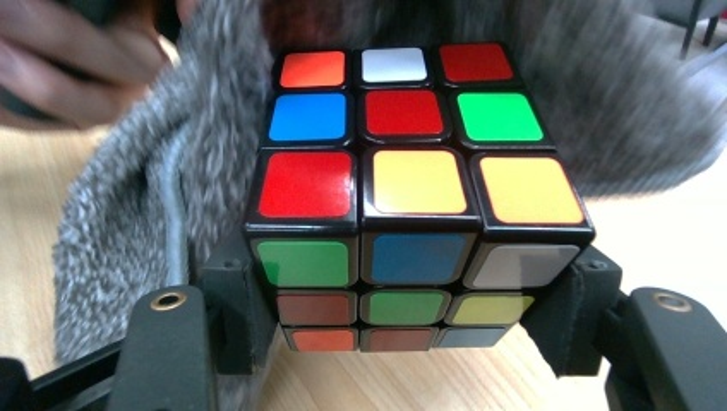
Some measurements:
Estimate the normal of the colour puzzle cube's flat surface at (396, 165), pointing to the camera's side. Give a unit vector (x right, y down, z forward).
(0.00, -0.54, -0.84)

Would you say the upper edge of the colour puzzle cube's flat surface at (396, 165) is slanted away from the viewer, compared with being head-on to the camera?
yes

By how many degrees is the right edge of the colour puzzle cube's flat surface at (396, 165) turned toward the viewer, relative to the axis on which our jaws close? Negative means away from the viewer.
1

